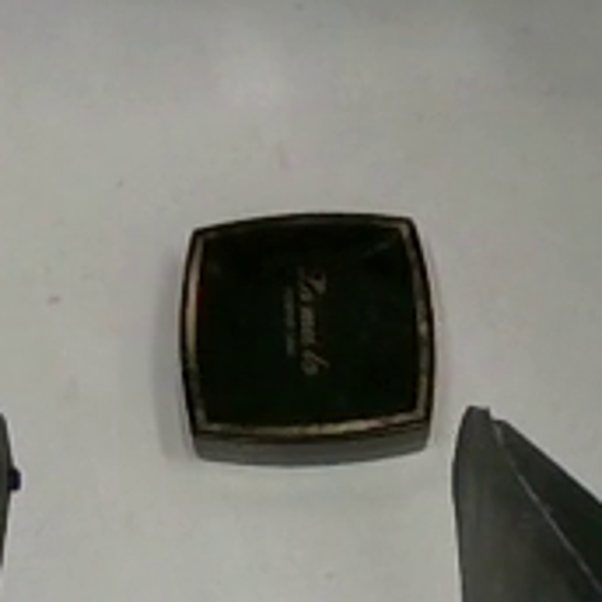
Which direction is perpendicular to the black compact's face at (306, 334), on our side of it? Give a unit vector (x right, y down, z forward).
(-0.04, -0.46, -0.89)
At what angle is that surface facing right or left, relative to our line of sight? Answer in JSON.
{"direction": "left", "degrees": 2}
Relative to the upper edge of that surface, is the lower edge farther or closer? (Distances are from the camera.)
closer
